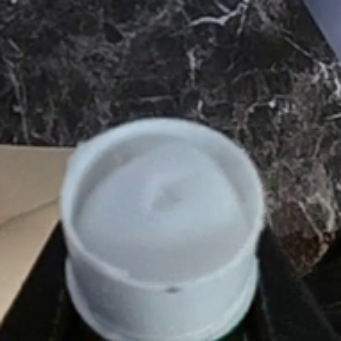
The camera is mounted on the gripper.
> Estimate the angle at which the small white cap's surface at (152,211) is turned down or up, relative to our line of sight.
Up by 13 degrees
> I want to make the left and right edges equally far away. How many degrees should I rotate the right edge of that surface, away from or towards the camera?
Turn it towards the camera by 1 degree
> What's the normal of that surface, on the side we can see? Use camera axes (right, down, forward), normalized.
(0.05, -0.30, -0.95)
